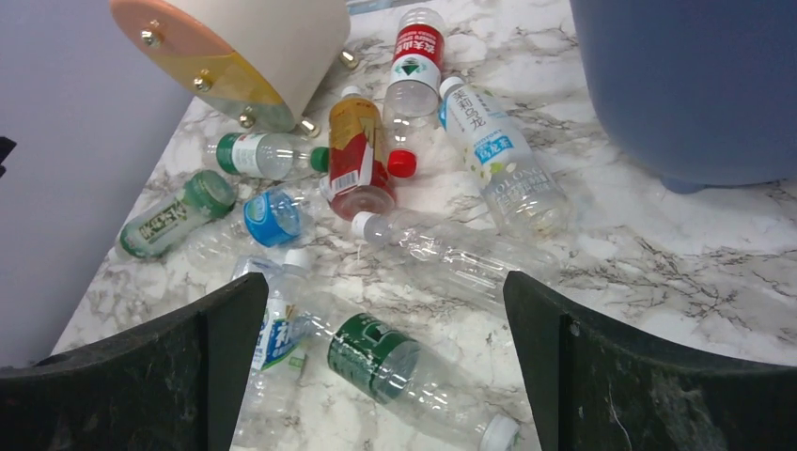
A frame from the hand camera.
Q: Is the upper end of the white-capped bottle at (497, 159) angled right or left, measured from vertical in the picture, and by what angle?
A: 33° left.
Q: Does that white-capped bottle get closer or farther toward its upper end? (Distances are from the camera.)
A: Farther.
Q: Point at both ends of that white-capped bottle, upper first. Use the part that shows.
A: (445, 79) and (549, 238)
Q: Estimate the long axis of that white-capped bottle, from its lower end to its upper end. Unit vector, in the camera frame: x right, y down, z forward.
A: x=-0.31, y=-0.78, z=0.55
